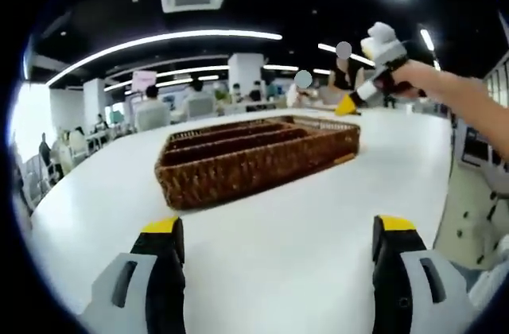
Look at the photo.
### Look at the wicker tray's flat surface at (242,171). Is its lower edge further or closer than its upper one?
further

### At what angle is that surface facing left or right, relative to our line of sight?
right by 21°

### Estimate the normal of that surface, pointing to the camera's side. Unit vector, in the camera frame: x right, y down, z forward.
x=0.40, y=0.30, z=-0.86

